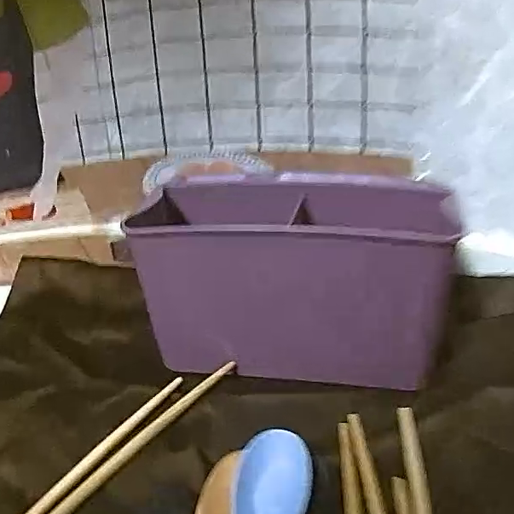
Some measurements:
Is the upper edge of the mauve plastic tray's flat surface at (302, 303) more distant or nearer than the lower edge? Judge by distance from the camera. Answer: Nearer
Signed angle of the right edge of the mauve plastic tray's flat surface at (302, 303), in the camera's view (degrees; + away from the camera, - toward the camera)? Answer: -11
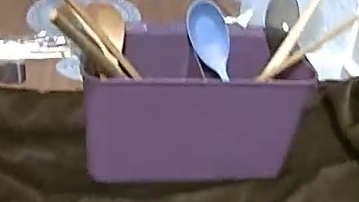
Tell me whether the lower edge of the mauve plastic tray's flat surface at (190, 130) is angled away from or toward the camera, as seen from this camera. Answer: Away from the camera
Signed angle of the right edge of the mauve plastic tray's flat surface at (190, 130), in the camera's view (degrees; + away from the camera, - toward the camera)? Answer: 12
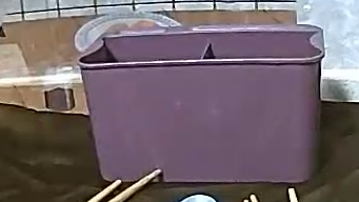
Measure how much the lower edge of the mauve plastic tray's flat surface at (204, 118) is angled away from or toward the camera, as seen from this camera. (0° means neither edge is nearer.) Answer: Away from the camera by 25 deg
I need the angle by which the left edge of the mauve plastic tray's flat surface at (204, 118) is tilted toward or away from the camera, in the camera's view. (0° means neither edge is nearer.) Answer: Away from the camera by 10 deg
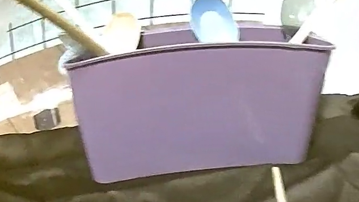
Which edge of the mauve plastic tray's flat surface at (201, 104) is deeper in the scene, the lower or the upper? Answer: The lower edge
